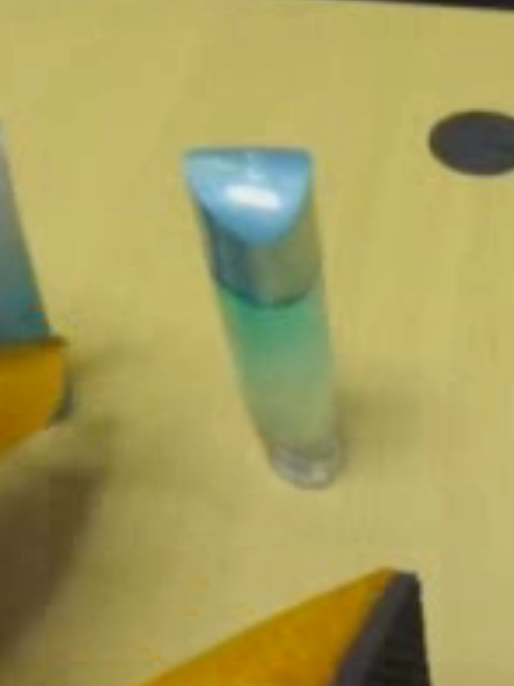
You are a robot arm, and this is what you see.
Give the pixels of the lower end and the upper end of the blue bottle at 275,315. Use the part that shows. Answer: 309,484 and 248,145
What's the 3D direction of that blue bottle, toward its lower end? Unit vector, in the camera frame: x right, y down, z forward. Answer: x=0.11, y=0.63, z=0.77
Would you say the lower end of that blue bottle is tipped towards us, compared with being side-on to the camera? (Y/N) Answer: N
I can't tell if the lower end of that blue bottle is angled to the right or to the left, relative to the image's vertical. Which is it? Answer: to the right
